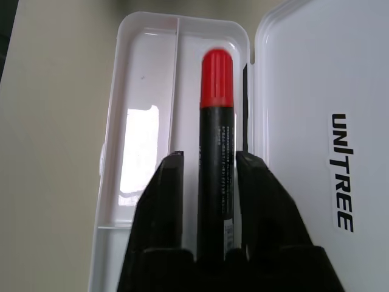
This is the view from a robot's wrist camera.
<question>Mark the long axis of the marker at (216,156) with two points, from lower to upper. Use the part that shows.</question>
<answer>(216,267) and (215,48)</answer>
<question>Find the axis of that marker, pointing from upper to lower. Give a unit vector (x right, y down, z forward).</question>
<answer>x=0.00, y=1.00, z=-0.07</answer>
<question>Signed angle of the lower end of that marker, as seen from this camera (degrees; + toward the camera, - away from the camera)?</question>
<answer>2</answer>
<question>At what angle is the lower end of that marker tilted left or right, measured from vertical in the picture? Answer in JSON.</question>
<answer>{"direction": "none", "degrees": 0}</answer>
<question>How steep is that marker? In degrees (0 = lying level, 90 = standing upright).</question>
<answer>7 deg</answer>
